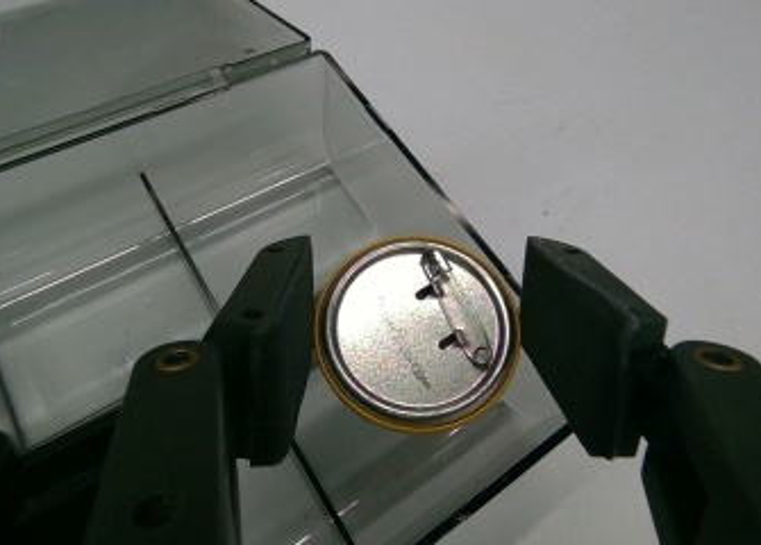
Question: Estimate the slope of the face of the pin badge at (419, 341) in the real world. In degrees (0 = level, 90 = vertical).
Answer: 7°

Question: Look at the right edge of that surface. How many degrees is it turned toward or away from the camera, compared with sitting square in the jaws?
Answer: 2° away

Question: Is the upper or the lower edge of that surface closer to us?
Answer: lower

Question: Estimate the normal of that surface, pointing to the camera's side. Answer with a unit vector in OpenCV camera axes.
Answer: [0.02, -0.36, -0.93]

